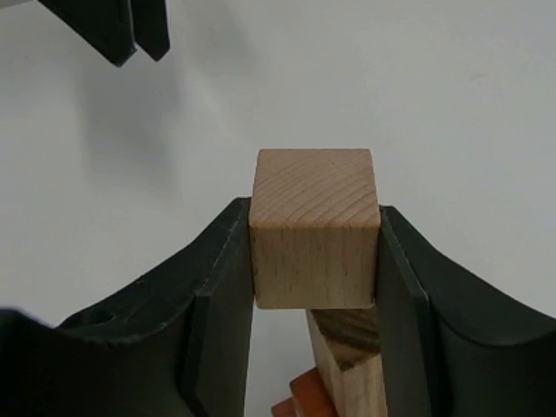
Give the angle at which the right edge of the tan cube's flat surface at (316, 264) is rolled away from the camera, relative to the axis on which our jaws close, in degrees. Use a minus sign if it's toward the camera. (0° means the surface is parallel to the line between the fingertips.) -1
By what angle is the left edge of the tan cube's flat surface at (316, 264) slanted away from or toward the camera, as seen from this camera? 1 degree away from the camera
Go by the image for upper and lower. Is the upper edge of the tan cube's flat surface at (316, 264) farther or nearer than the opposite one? nearer
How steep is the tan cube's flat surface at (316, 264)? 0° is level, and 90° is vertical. 79 degrees
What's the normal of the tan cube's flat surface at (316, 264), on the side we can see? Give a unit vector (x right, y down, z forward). (-0.07, 0.65, -0.76)
